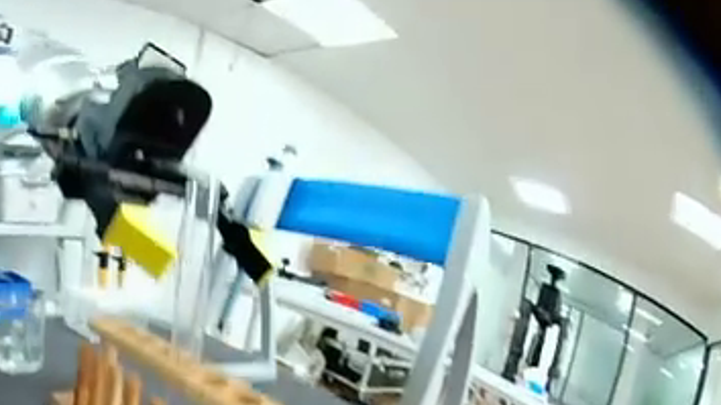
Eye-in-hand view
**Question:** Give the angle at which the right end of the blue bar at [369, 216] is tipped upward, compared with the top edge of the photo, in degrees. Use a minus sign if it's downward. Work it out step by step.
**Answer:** Ends: right [460, 237]; left [277, 202]
Result: -11

